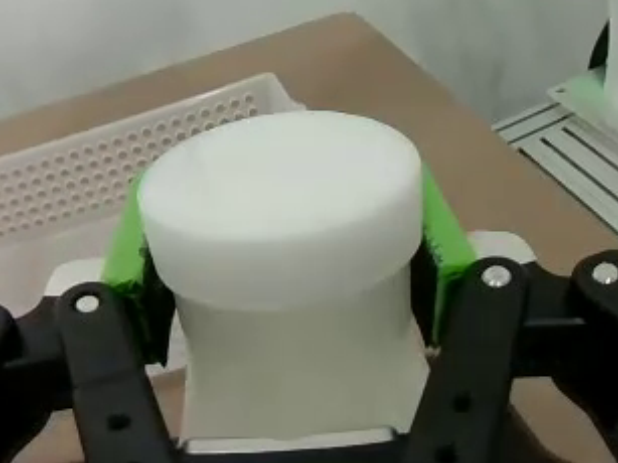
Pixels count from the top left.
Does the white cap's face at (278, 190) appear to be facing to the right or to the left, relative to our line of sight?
To the left.

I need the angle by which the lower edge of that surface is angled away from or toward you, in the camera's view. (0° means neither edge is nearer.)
Toward me by 57°.

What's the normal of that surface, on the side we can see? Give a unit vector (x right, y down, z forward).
(-0.11, -0.80, -0.59)

